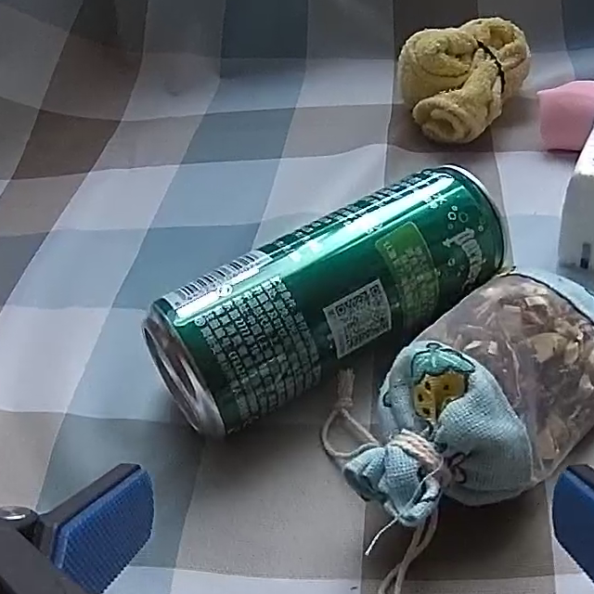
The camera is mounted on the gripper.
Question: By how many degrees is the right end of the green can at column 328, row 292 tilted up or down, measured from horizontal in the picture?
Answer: Up by 30 deg.

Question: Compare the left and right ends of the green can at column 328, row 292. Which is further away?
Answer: Right.

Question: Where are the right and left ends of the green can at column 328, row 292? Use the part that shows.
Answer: column 493, row 198 and column 165, row 387

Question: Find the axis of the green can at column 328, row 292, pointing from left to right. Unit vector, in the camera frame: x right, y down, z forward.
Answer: [0.82, -0.47, 0.32]

